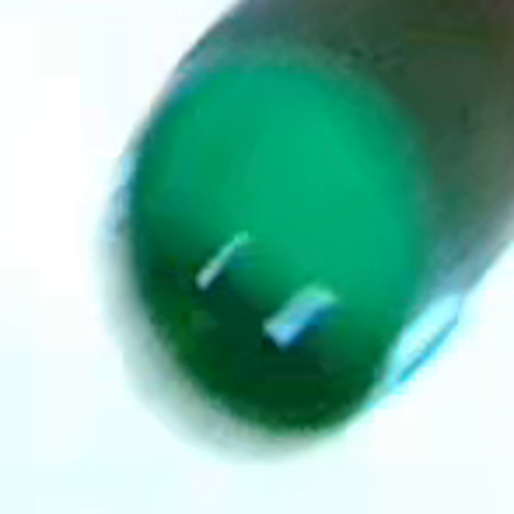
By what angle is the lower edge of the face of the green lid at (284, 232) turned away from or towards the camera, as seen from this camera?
27° away from the camera
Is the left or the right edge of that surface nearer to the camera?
the right edge
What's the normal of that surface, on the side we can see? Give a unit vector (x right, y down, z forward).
(-0.28, 0.45, -0.85)
